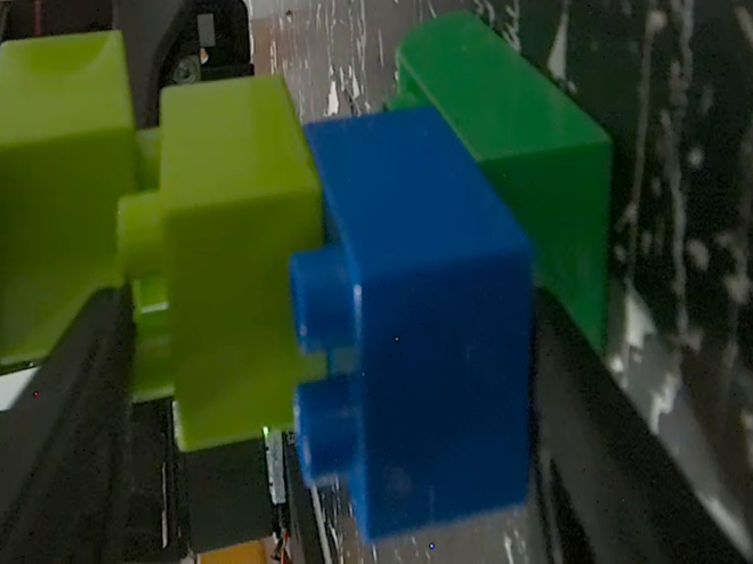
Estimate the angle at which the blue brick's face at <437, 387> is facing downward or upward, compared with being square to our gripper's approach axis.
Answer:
17 degrees upward
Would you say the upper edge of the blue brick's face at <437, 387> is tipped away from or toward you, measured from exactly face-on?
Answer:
toward me
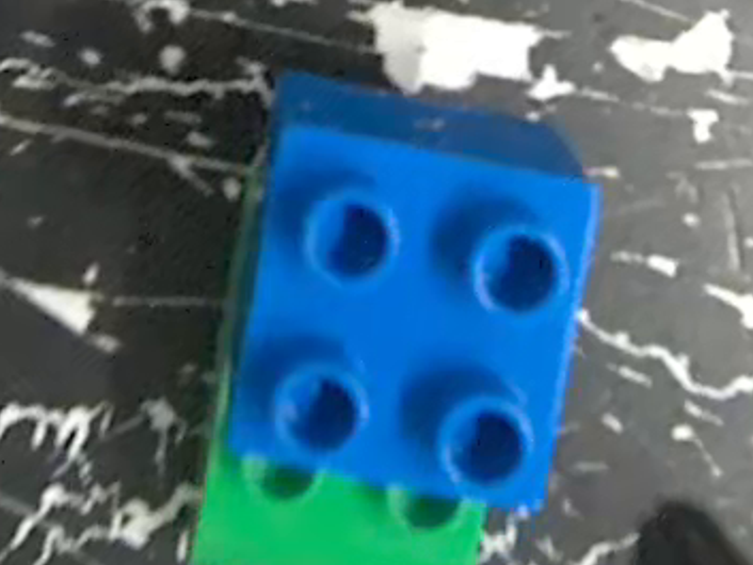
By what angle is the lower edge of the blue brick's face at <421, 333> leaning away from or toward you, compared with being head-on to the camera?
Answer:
21 degrees away from me
